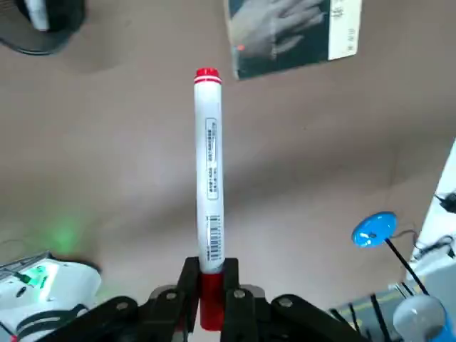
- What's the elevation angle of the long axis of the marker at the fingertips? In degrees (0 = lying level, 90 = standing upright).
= 40°
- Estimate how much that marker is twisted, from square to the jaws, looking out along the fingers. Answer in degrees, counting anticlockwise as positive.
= 1
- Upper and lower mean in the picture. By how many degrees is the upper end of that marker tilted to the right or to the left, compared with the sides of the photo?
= Left by 1°
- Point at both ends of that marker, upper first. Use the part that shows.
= column 207, row 68 and column 212, row 330
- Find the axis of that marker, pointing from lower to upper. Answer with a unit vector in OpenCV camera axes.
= x=-0.02, y=-1.00, z=0.07
